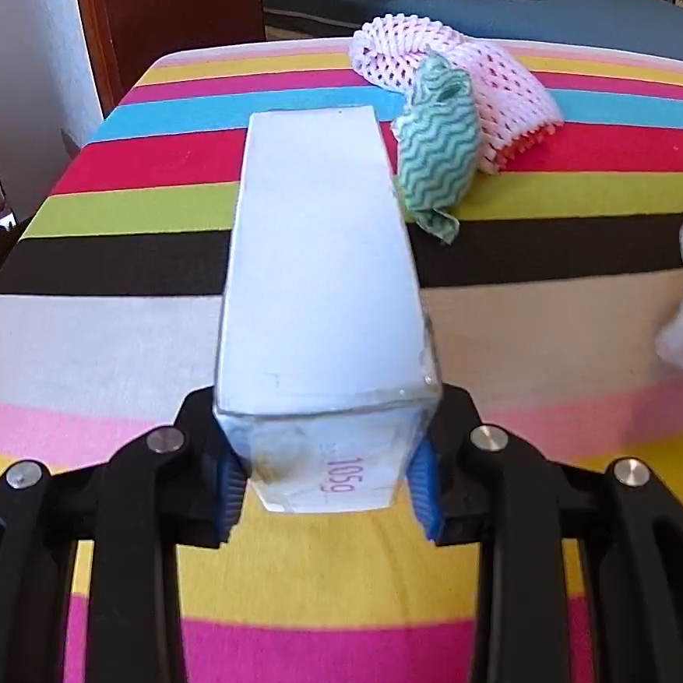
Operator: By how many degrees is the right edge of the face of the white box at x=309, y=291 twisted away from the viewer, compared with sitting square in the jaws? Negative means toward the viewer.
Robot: -2
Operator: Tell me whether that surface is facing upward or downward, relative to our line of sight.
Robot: upward
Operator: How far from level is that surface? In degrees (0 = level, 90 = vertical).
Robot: 6 degrees
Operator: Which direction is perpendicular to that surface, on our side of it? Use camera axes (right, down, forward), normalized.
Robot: [-0.01, -0.51, -0.86]
